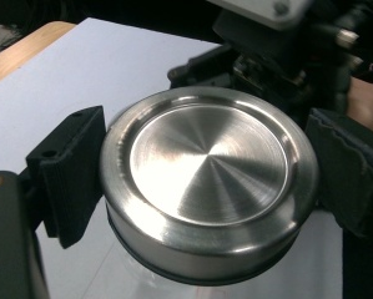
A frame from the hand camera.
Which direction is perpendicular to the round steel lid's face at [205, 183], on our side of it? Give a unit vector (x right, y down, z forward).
[0.01, -0.63, -0.78]

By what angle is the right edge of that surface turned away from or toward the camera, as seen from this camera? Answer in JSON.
{"direction": "away", "degrees": 5}

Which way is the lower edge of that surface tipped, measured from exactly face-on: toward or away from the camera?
toward

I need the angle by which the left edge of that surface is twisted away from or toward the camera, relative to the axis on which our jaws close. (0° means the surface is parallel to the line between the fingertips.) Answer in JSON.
{"direction": "toward", "degrees": 1}

